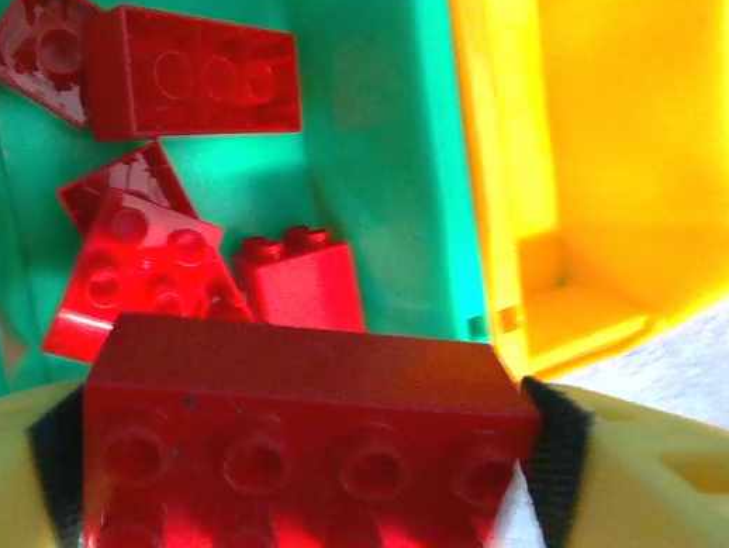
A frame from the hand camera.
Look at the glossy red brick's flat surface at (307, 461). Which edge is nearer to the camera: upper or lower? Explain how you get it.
Normal (right, down, forward): (0.14, 0.37, -0.92)
Result: upper
